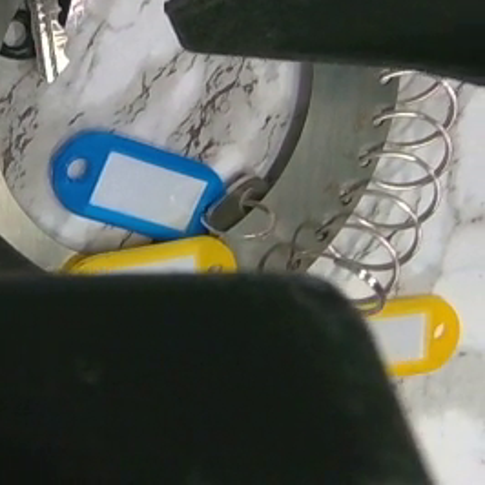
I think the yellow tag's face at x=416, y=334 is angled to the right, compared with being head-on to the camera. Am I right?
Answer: Yes.
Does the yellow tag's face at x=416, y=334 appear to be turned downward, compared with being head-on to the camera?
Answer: Yes.
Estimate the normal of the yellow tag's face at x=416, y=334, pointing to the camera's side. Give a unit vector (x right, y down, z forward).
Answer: x=0.57, y=0.30, z=-0.77
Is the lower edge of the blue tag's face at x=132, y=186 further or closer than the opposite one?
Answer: Further.
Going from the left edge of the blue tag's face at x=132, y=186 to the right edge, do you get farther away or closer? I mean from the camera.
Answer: Farther away.
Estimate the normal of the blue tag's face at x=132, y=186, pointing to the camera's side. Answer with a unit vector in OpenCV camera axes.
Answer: x=0.53, y=0.36, z=-0.77
